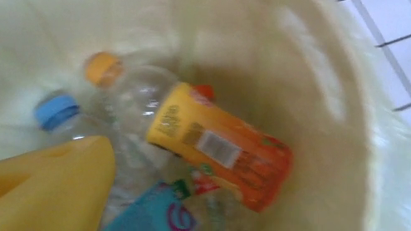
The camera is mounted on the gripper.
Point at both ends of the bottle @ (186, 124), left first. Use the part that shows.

(88, 59) and (281, 186)

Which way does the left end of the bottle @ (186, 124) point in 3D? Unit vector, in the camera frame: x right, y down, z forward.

x=-0.82, y=-0.52, z=0.23

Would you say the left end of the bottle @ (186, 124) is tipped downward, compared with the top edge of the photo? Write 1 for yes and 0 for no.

0

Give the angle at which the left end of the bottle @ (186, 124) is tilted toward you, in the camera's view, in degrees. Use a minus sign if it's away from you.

-17

